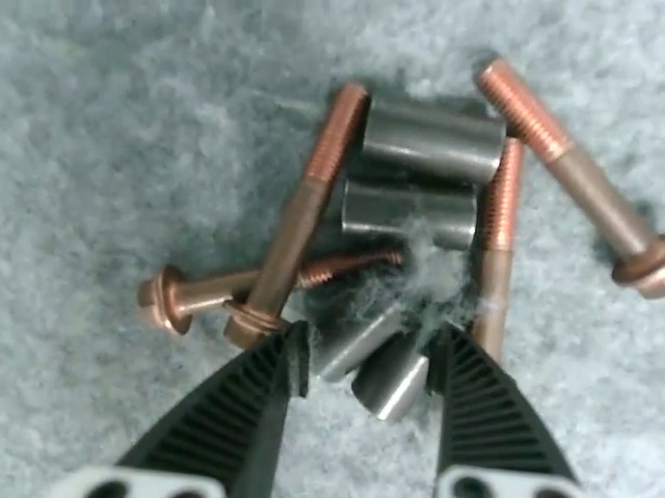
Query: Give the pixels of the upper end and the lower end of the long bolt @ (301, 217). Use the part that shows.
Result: (360, 85) and (242, 347)
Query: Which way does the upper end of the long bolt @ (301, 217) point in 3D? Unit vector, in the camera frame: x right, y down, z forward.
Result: (0.41, -0.91, -0.08)
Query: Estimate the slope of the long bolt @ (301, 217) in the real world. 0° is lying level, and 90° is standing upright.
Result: 7 degrees.
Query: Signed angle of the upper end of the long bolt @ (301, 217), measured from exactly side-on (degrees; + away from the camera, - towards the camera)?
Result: -3
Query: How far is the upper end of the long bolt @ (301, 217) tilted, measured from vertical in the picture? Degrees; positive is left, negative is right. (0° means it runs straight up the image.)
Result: -24
